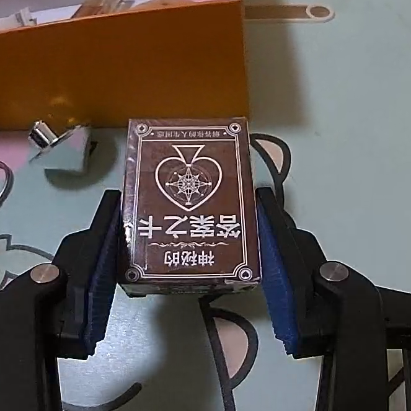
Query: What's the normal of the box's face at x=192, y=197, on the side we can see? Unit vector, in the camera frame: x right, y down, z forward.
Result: x=-0.01, y=-0.37, z=-0.93
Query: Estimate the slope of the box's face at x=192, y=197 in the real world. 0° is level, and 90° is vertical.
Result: 9 deg.
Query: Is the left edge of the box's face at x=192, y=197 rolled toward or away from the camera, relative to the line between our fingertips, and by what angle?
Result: 3 deg away.
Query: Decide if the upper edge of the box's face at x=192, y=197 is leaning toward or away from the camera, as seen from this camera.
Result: Away.
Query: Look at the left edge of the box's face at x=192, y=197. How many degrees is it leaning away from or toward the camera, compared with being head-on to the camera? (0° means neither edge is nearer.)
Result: 3 deg away.
